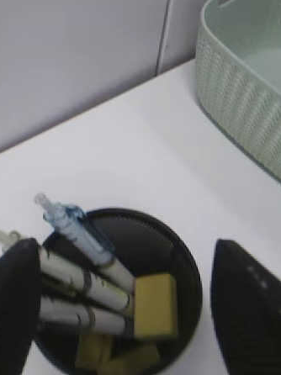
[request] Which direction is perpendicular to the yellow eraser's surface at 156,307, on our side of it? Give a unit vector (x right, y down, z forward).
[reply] x=-0.55, y=-0.46, z=-0.70
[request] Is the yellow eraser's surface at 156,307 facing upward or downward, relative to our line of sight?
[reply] Up.
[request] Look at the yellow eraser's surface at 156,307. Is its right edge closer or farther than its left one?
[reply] Closer.
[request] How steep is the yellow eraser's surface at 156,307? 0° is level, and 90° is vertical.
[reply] 38 degrees.
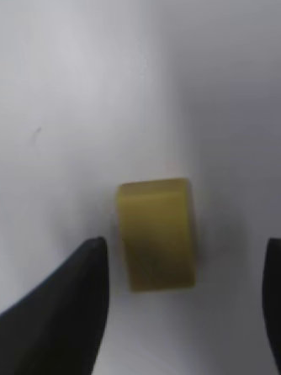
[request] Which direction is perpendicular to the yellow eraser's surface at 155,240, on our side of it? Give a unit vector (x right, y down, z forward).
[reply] x=-0.10, y=0.28, z=-0.95
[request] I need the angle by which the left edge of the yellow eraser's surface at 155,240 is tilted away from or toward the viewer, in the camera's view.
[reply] 4 degrees away.
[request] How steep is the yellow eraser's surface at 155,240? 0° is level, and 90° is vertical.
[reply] 4 degrees.
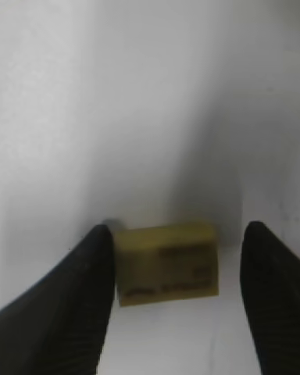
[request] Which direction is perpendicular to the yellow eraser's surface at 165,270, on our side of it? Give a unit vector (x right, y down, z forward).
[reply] x=0.04, y=0.22, z=-0.97
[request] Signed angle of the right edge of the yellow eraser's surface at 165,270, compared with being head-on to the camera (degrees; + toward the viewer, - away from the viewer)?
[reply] -5
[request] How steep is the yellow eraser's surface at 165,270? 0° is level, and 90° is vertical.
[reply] 8 degrees.
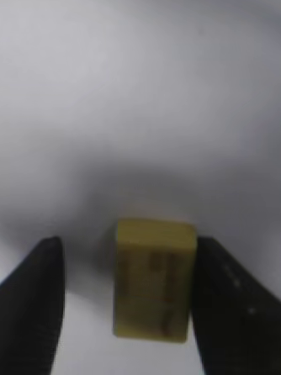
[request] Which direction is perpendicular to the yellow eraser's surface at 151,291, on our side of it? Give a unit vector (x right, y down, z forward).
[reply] x=-0.07, y=0.41, z=-0.91
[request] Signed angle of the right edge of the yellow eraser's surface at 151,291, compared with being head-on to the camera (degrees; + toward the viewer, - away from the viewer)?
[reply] 4
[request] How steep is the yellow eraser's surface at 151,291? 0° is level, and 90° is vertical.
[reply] 1 degree.
